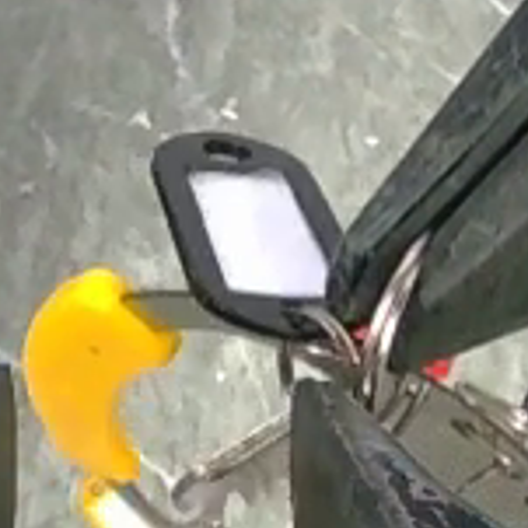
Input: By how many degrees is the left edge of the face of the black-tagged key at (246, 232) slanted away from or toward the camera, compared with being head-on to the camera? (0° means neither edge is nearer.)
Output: toward the camera by 3 deg
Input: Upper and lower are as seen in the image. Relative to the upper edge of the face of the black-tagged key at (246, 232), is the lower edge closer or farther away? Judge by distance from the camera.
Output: closer
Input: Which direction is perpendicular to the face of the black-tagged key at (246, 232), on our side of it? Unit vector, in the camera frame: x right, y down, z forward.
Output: [0.04, -0.68, -0.74]
